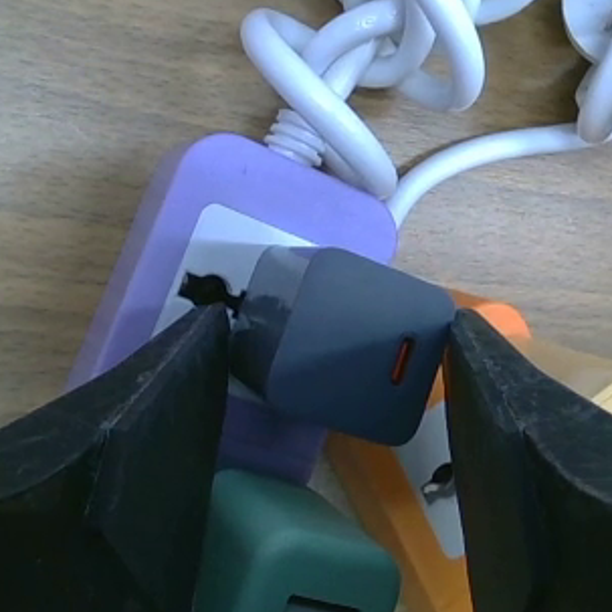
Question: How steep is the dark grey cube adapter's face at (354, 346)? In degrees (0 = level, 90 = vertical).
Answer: 3°

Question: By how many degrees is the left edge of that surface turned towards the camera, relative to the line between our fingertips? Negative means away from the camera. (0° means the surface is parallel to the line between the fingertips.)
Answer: 21

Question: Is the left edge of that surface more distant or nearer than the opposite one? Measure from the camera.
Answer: Nearer

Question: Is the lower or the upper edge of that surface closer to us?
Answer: Upper

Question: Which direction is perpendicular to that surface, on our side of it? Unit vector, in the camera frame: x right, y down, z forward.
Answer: [0.28, 0.16, -0.95]

